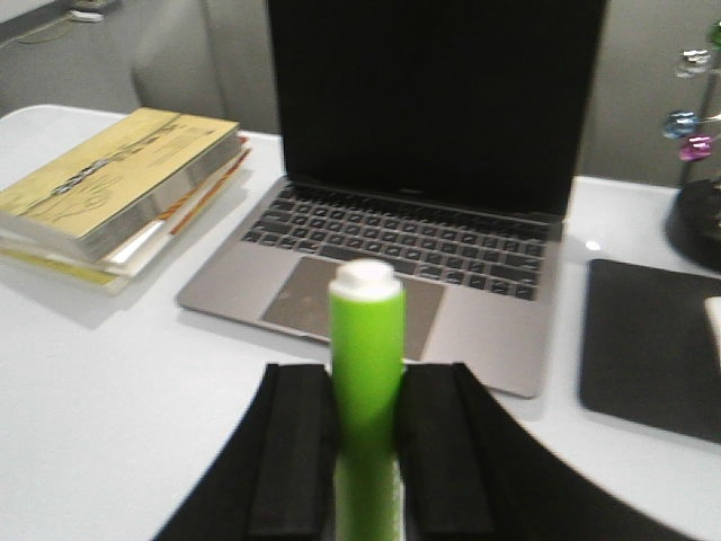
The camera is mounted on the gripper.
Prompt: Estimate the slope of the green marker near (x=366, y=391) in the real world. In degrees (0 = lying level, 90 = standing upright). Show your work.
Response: Ends: upper (x=366, y=259); lower (x=367, y=540)
Axis, lower to upper (right, down, forward): x=-0.01, y=-0.94, z=-0.34
Up: x=-0.07, y=-0.73, z=-0.68
Result: 67 degrees

